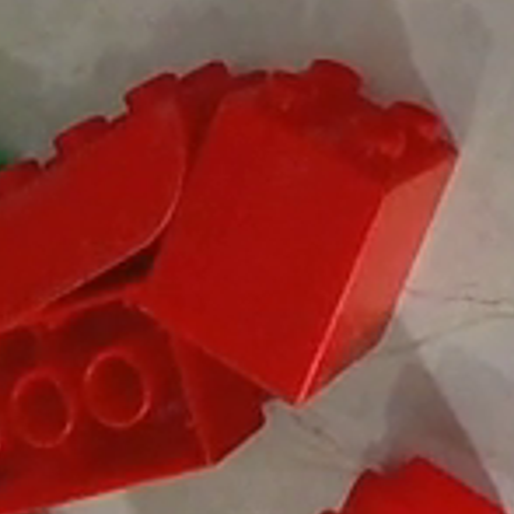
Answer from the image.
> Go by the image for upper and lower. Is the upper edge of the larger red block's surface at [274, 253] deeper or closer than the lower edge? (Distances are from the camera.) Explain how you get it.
Normal (right, down, forward): [-0.46, 0.23, -0.86]
Result: Closer.
